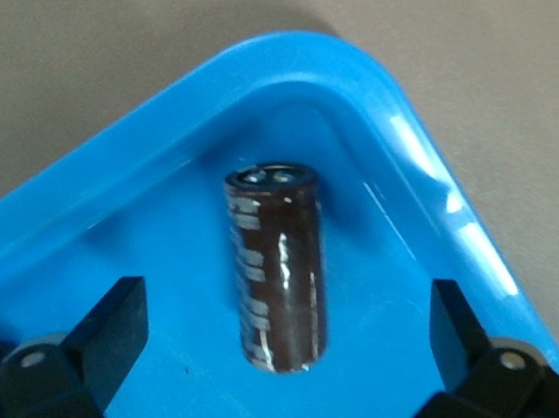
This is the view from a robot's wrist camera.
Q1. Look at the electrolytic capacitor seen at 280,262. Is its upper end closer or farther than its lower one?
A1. Closer.

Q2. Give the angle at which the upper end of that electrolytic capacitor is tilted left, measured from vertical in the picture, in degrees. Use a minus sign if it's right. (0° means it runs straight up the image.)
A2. 2

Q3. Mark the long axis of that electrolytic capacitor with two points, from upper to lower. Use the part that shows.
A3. 277,163 and 284,373

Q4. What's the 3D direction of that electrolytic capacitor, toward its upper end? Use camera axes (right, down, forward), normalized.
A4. (-0.03, -0.93, -0.37)

